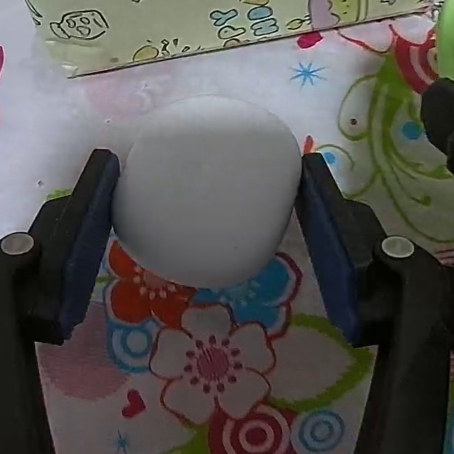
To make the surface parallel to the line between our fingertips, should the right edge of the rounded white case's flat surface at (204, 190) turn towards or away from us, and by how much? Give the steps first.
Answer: Normal (right, down, forward): x=-0.07, y=-0.25, z=-0.97
Line between the fingertips: x=1.00, y=-0.01, z=0.07
Result: Turn it away from us by 8 degrees.
